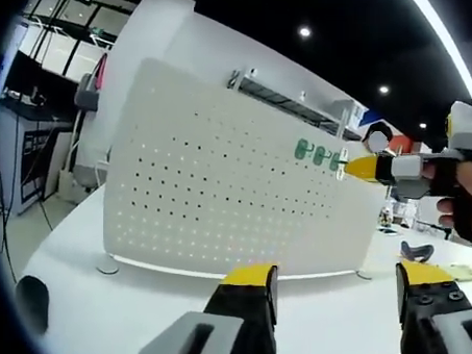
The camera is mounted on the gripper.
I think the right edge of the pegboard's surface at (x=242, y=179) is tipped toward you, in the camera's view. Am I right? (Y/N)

N

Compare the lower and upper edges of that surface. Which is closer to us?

Upper.

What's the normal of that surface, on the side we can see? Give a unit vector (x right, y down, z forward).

[0.25, 0.18, -0.95]

